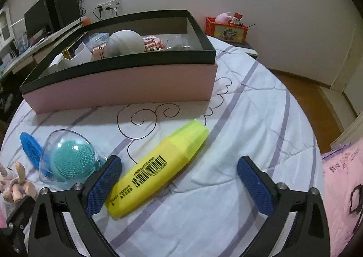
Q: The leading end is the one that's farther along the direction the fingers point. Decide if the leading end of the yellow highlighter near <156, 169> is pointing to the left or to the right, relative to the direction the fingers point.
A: right
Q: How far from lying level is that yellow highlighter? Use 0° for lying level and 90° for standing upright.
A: 4 degrees
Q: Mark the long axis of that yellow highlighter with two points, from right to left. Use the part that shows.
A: <204, 125> and <107, 210>
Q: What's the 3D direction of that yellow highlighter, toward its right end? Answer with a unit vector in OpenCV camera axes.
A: [0.71, -0.63, 0.32]
